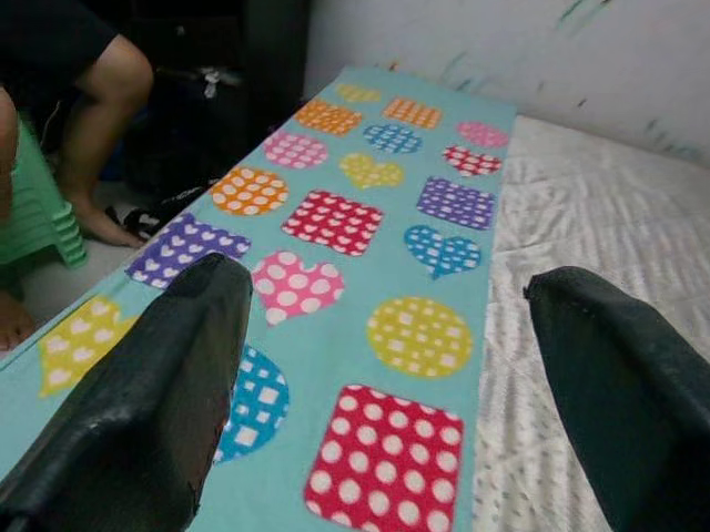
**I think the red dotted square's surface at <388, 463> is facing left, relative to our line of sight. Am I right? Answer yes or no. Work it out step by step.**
Normal (right, down, forward): [0.16, -0.75, -0.64]
Result: no

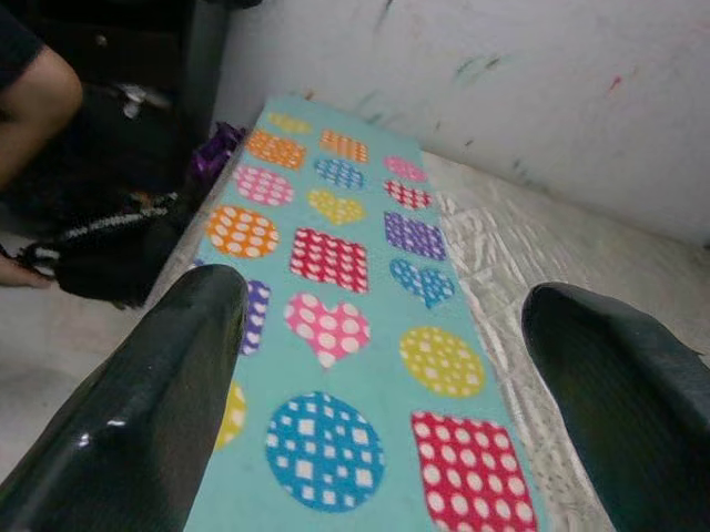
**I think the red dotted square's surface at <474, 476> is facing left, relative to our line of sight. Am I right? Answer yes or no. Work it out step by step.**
Normal (right, down, forward): [0.34, -0.77, -0.54]
Result: no

